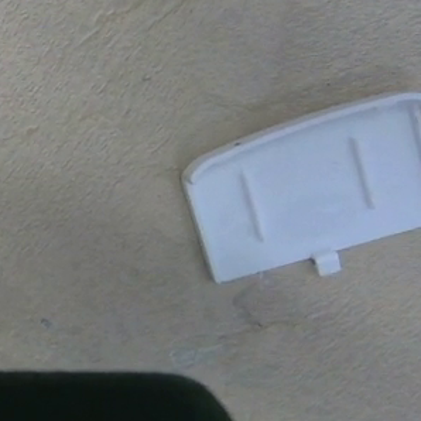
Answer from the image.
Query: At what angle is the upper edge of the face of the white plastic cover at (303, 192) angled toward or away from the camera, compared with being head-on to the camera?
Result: 19 degrees toward the camera
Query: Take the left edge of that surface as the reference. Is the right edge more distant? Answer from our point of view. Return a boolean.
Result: True
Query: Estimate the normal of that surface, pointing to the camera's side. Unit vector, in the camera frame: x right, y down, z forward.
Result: [0.37, 0.32, -0.87]
